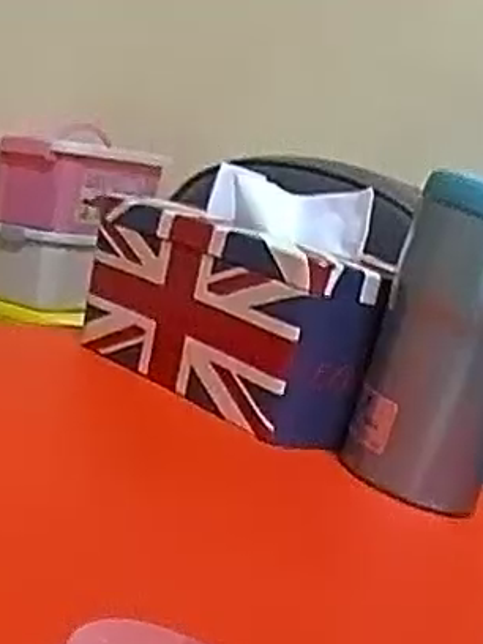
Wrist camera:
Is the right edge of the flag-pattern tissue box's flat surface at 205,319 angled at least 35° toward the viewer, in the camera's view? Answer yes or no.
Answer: Yes
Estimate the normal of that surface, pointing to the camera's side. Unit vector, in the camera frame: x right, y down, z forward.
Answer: (-0.74, -0.05, -0.68)
